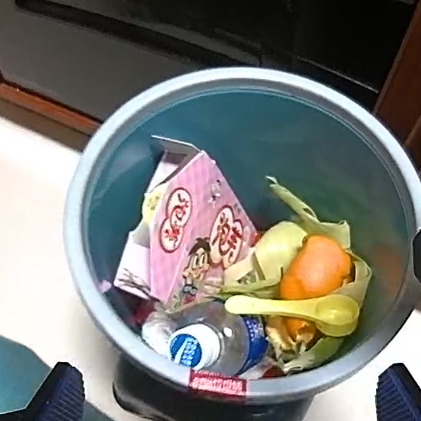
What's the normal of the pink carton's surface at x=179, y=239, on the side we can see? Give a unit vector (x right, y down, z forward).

[0.89, 0.15, -0.44]

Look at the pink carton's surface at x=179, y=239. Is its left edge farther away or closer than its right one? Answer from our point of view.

closer

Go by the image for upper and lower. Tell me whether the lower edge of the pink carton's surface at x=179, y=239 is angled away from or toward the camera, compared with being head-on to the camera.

away from the camera

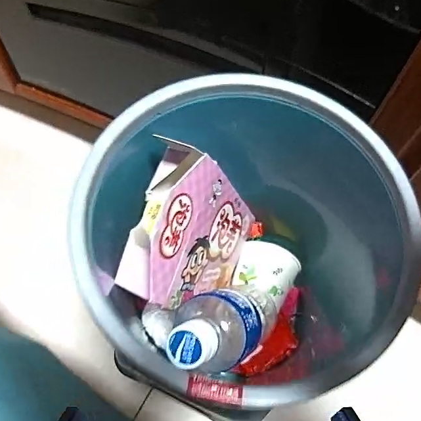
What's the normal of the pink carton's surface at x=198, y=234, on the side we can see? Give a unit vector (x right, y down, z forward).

[0.89, 0.22, -0.41]

